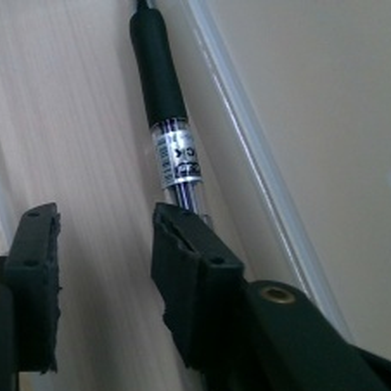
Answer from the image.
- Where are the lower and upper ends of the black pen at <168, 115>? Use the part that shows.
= <194, 221> and <139, 0>
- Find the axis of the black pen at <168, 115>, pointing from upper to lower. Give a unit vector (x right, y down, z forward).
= [0.24, 0.96, -0.15]
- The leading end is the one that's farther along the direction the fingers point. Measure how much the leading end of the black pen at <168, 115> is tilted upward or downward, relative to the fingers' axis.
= Up by 61 degrees.
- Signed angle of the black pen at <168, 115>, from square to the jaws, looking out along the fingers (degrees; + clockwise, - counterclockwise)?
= -12
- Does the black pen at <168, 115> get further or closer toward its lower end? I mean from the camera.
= Closer.
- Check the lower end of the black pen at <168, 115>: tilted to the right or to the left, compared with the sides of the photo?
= Right.
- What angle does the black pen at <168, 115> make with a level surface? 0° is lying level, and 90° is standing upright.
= 1 degree.
